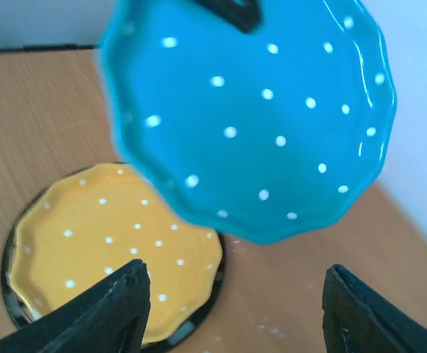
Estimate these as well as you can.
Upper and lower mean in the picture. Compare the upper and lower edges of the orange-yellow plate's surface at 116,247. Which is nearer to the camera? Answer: The lower edge.
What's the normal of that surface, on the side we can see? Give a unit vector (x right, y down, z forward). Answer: [0.26, -0.54, -0.80]
